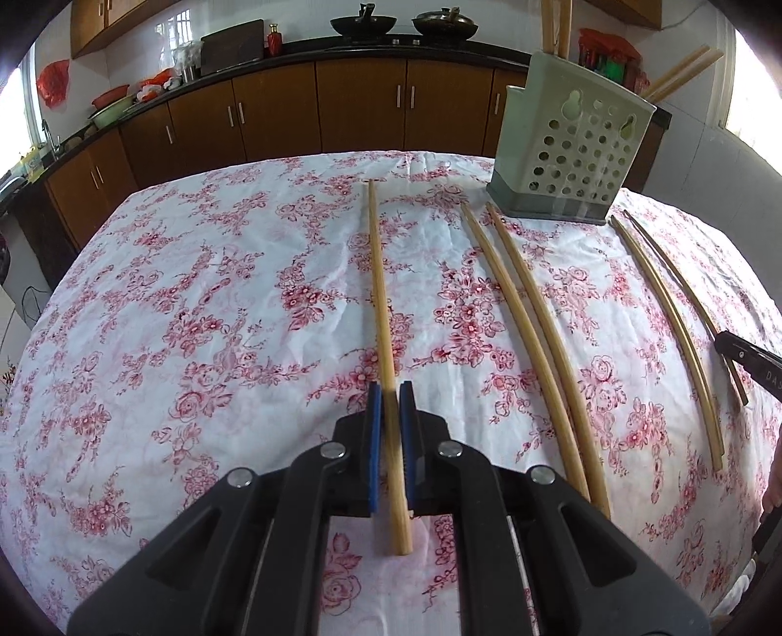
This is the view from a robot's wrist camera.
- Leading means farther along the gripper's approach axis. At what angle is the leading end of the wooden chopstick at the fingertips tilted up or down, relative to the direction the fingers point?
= Up by 36°
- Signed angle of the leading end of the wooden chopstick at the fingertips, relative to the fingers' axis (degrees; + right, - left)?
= -5
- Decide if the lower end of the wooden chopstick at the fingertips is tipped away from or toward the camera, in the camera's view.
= Toward the camera
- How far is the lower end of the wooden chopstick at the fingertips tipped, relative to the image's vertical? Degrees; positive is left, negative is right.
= -5
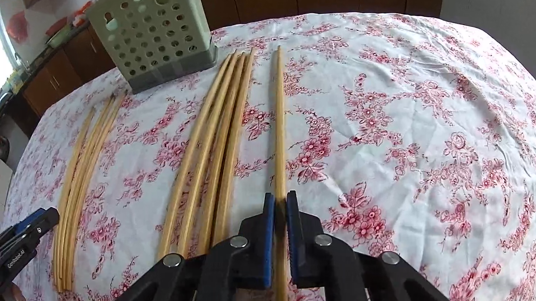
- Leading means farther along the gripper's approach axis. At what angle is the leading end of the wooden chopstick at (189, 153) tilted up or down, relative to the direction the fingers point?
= Up by 39°
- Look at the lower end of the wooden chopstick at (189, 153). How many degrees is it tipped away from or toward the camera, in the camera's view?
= Toward the camera by 38°
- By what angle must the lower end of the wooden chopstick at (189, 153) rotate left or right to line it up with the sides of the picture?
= Turn it right by 19°
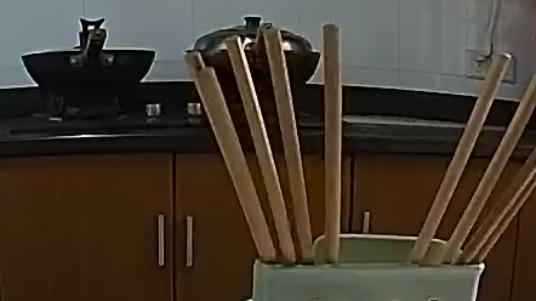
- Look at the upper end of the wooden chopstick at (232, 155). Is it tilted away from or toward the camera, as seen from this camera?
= Toward the camera
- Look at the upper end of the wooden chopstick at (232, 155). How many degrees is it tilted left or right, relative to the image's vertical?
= Left by 20°
